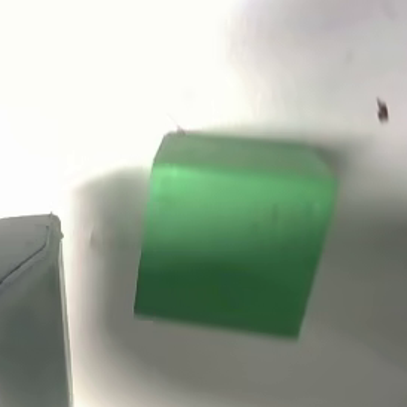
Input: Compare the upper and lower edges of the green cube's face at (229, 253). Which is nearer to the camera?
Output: The upper edge.
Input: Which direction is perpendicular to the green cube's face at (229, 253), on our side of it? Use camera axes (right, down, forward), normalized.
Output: x=0.01, y=0.26, z=-0.97
